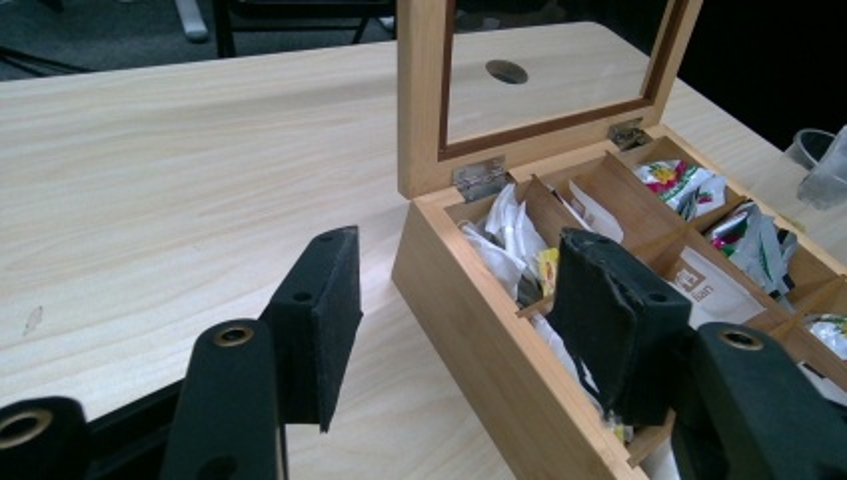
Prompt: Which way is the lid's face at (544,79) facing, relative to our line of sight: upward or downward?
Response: down

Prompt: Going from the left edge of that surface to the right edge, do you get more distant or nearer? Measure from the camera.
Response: more distant

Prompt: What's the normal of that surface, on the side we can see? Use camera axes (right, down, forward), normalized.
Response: [0.55, 0.36, -0.76]

